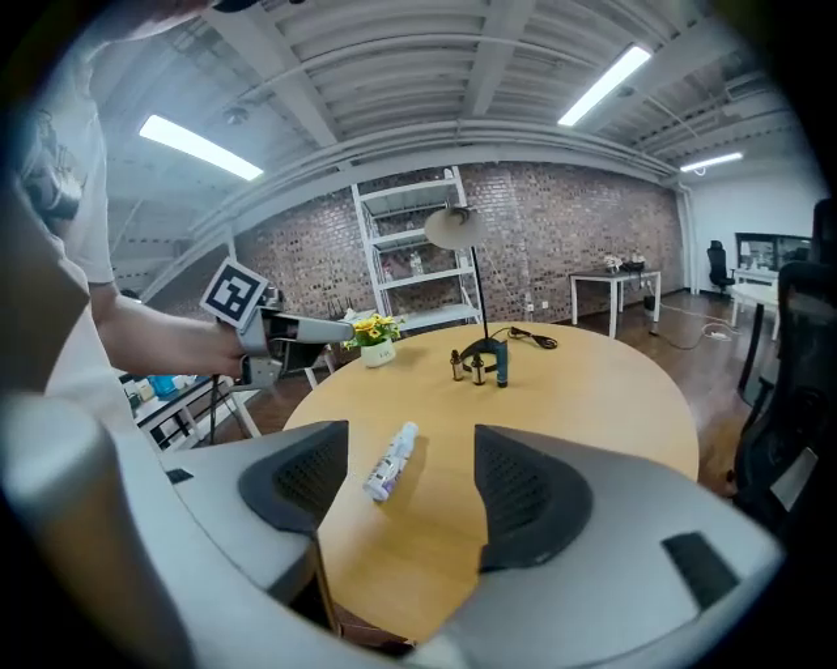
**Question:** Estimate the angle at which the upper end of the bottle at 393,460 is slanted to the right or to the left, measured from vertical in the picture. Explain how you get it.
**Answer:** Ends: upper 414,424; lower 371,498
Result: 30° right

